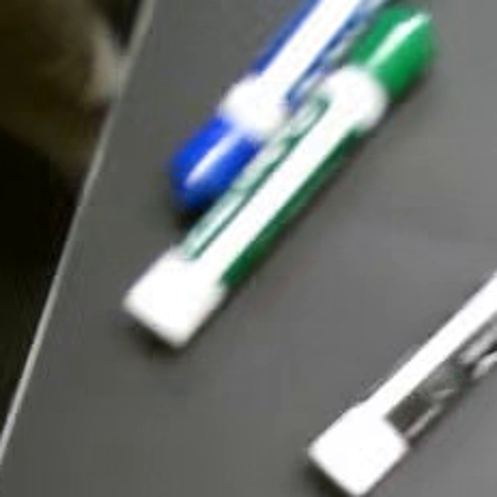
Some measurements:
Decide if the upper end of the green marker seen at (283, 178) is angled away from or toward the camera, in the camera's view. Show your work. Ends: upper (427, 15); lower (149, 330)
Axis, lower to upper (right, down, forward): [0.66, -0.73, 0.17]
Result: Away.
